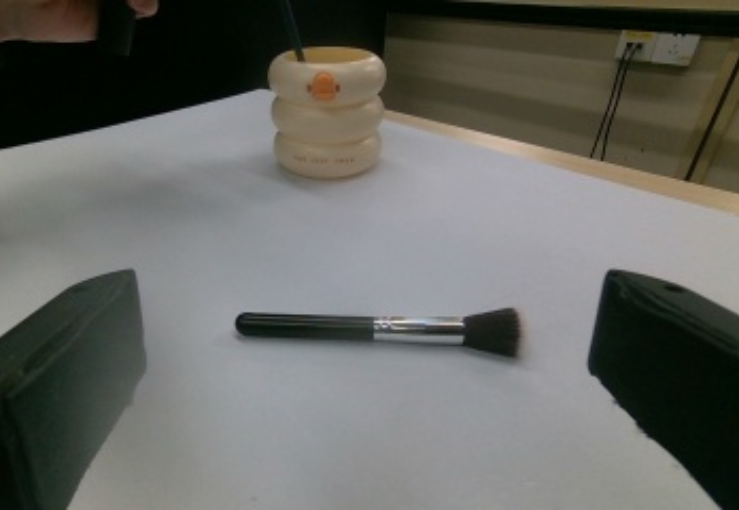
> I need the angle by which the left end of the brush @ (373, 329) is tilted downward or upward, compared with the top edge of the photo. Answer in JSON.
{"direction": "up", "degrees": 2}
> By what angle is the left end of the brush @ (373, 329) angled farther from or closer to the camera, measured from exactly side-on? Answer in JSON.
{"direction": "closer", "degrees": 1}
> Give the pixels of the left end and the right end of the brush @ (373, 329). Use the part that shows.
(236, 324) and (519, 333)
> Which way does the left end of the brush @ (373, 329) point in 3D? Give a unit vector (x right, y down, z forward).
(-1.00, -0.02, 0.00)
